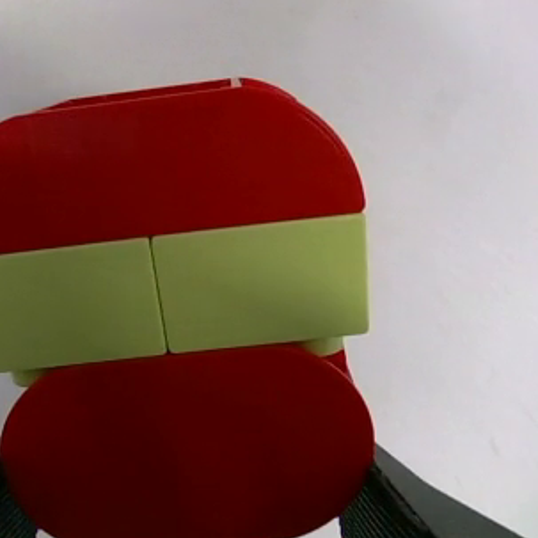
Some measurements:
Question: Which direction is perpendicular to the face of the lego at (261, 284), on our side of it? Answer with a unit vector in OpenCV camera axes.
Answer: x=0.11, y=0.31, z=-0.94

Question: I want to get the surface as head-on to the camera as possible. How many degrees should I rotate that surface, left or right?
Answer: turn it 6° left

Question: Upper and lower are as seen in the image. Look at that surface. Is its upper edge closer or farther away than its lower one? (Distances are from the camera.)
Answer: closer

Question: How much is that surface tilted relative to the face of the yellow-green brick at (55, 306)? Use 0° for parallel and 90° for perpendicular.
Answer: 2°

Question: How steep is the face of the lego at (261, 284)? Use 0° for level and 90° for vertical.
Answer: 20°

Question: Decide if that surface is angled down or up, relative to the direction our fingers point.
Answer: up

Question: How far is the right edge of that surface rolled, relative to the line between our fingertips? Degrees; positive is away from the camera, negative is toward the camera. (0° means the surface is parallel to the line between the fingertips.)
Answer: 3

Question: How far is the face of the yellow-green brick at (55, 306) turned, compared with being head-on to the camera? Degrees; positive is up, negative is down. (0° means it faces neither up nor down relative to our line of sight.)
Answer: -21

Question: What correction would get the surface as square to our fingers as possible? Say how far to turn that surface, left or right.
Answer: turn it 1° left

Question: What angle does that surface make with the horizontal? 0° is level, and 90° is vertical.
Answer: 22°

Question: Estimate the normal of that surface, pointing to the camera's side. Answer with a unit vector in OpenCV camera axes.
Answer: x=0.08, y=0.30, z=-0.95

